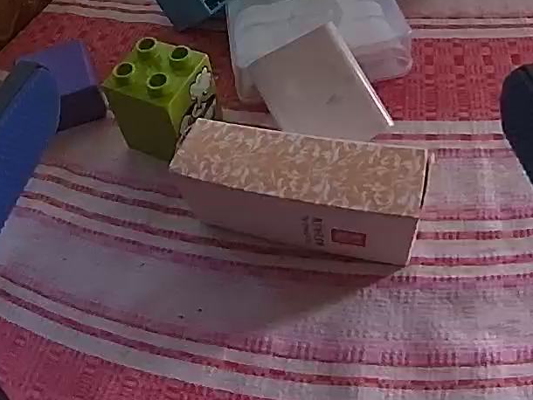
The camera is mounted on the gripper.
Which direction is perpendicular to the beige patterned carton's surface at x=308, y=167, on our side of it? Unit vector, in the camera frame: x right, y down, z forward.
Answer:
[-0.15, -0.35, -0.93]
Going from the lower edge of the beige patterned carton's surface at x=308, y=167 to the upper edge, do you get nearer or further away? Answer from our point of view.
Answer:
Further away
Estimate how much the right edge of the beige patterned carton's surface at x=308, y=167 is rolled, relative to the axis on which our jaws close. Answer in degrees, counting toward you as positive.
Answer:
8
